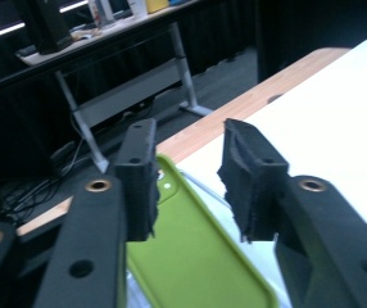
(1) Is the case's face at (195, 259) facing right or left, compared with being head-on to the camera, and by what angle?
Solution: right by 6°
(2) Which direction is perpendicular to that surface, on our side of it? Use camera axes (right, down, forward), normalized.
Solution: [0.06, -0.47, -0.88]
